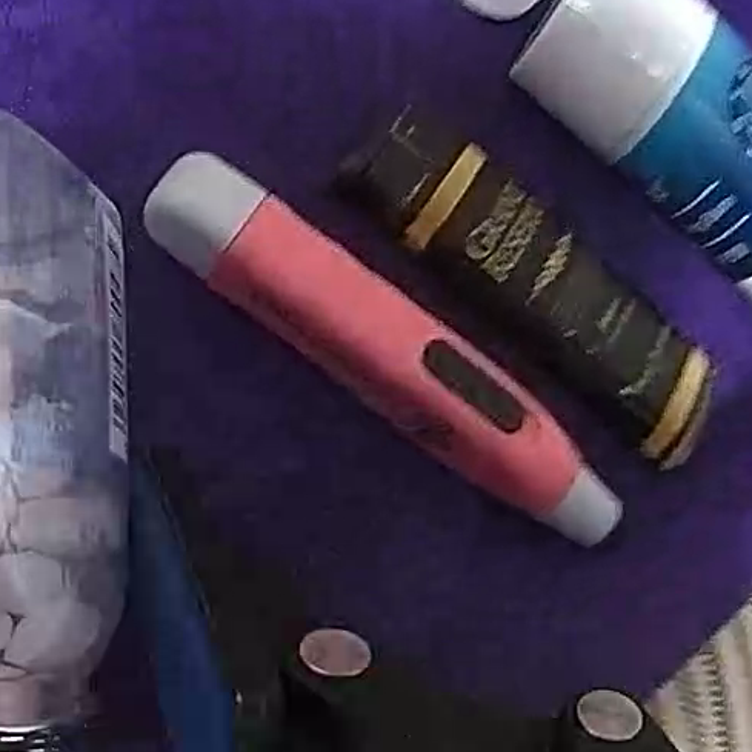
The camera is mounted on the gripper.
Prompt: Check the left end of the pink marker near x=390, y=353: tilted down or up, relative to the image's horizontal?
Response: up

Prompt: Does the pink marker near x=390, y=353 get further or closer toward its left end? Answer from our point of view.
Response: closer

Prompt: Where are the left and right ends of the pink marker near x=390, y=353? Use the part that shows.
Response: x=158, y=183 and x=613, y=530

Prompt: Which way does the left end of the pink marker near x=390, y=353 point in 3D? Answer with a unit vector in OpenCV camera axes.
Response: (-0.79, -0.59, -0.16)

